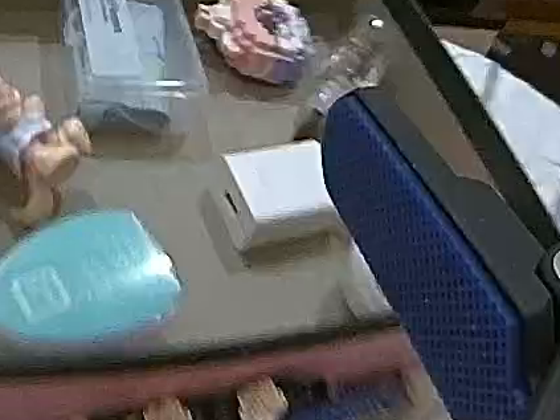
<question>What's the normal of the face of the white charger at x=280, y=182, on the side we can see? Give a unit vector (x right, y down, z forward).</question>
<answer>(0.34, -0.57, -0.75)</answer>
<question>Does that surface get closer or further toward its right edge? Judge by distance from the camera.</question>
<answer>further</answer>
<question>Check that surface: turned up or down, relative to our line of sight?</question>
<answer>up</answer>
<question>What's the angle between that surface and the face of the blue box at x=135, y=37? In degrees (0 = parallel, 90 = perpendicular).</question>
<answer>3 deg</answer>
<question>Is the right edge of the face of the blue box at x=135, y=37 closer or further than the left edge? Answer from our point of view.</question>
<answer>further</answer>
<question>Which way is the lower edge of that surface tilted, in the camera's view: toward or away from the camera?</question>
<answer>toward the camera</answer>
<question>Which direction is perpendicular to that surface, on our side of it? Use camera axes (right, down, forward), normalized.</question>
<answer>(0.36, -0.60, -0.71)</answer>
